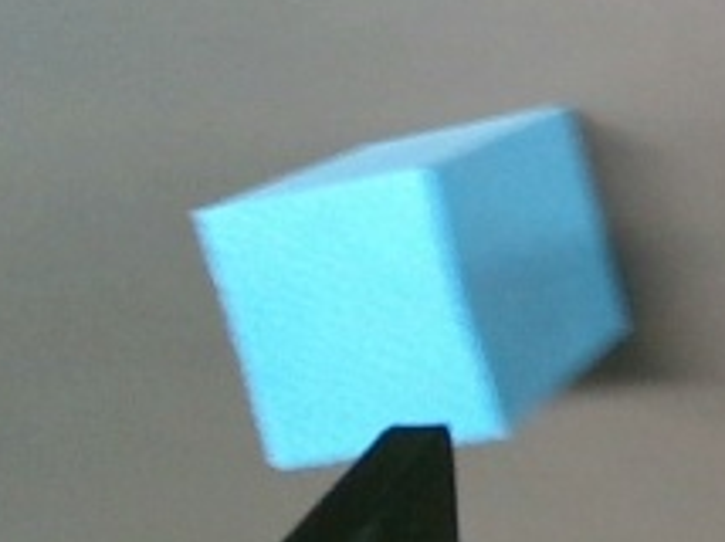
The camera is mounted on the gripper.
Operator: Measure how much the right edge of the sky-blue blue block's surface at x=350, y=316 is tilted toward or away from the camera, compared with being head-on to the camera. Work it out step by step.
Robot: Normal (right, down, forward): [-0.55, 0.30, -0.78]
Result: 36 degrees toward the camera
